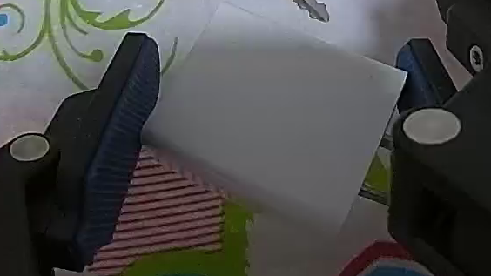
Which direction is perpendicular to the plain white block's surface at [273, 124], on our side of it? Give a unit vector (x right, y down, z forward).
[-0.08, -0.26, -0.96]
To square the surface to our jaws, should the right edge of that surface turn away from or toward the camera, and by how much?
Turn it 3° away from the camera
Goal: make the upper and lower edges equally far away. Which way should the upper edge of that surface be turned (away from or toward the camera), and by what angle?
Turn it 16° toward the camera
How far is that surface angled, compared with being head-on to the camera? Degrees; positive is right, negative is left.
-2
